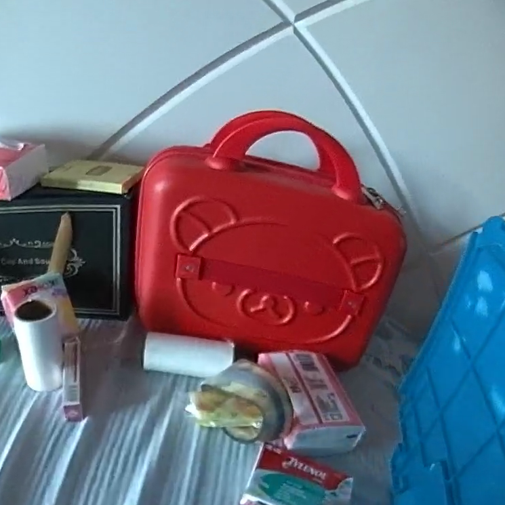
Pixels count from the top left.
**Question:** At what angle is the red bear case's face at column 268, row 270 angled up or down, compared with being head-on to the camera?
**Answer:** 24° down

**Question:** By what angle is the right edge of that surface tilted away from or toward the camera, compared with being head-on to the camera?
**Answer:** 5° away

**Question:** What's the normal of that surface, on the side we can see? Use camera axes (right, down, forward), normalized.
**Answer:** [0.06, 0.37, -0.93]

